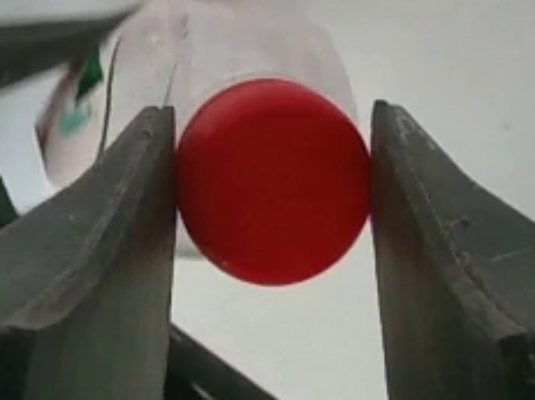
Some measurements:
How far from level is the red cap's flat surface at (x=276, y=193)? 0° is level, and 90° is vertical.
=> 42 deg
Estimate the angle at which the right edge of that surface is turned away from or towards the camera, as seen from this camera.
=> away from the camera by 5 deg
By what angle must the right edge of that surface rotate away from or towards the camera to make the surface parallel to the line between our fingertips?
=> turn it towards the camera by 6 deg
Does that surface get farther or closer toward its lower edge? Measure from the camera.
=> farther
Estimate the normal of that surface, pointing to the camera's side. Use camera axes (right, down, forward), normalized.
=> [0.08, 0.25, -0.96]
